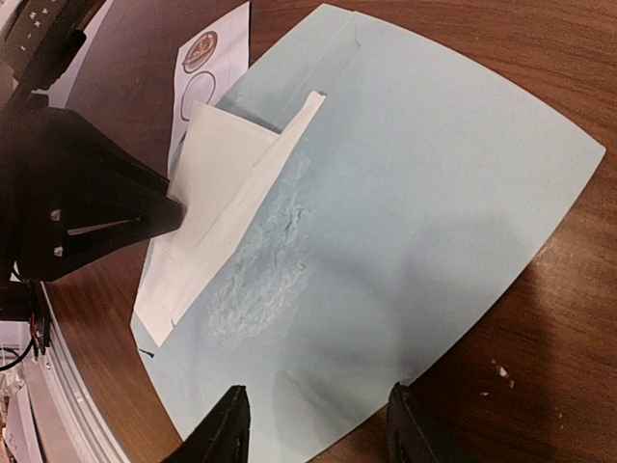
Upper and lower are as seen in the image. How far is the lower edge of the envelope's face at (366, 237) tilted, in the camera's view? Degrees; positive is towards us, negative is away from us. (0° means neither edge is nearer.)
7

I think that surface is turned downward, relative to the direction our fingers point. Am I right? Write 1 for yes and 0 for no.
0

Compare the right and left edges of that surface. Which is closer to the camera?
Right.

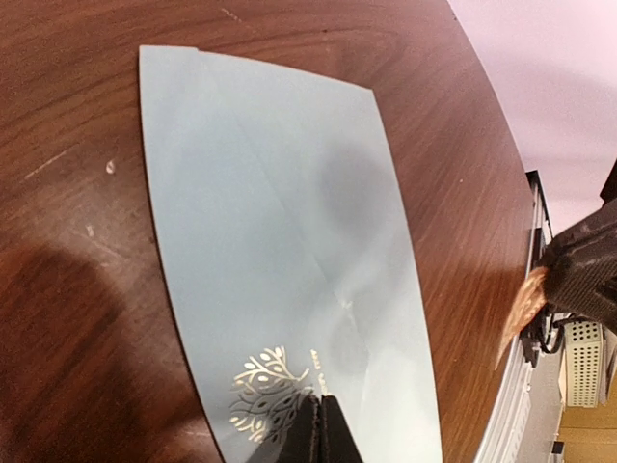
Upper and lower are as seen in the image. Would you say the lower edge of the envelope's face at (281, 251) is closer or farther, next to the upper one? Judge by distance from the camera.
Closer.

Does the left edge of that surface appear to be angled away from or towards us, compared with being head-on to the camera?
Towards.

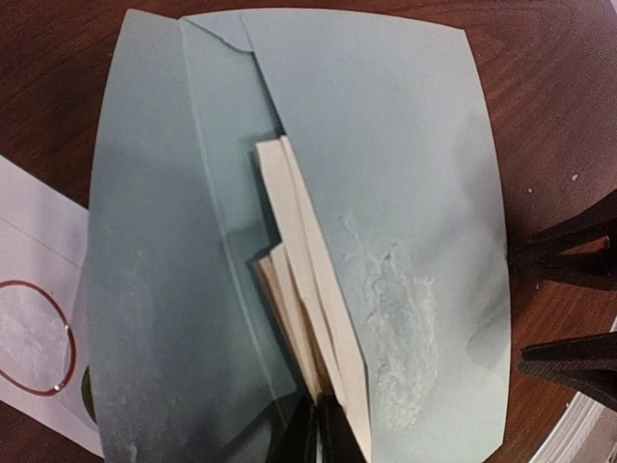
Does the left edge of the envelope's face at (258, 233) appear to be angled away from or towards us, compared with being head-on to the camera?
Towards.

